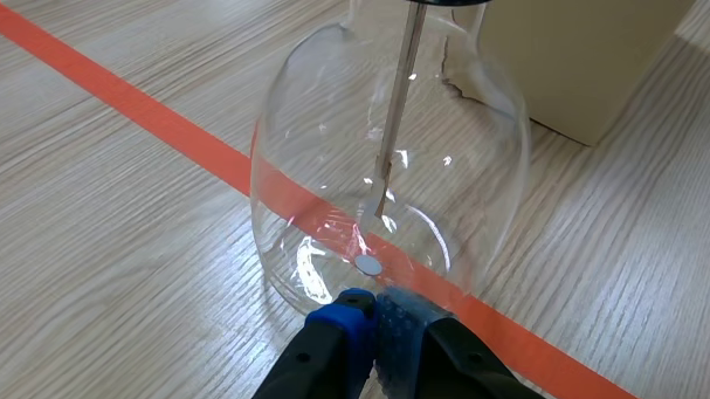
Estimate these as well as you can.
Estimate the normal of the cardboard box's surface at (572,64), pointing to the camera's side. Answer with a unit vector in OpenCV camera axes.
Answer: [-0.54, 0.54, -0.65]
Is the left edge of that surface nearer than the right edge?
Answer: Nope
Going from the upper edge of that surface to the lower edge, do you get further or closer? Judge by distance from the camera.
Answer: Further
